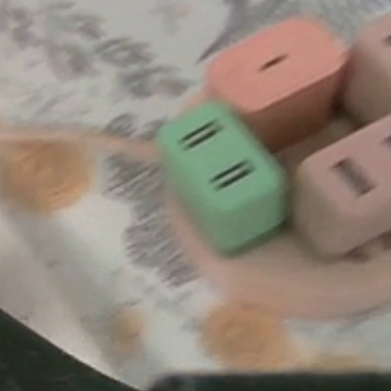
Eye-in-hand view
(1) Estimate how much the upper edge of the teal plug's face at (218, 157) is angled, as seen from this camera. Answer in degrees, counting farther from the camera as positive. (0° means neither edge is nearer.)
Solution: 24
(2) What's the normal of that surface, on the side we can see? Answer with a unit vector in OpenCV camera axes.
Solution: x=-0.09, y=-0.37, z=-0.92
